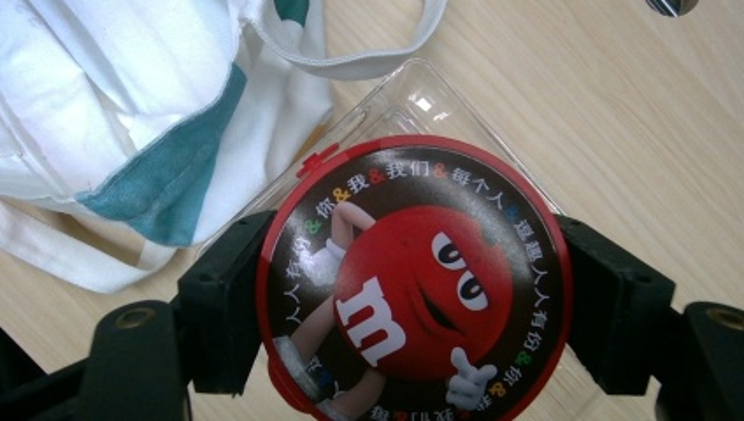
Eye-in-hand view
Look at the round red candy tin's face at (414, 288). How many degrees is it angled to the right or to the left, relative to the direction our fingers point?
0 degrees

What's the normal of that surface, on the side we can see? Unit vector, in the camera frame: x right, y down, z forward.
x=0.00, y=-0.01, z=-1.00

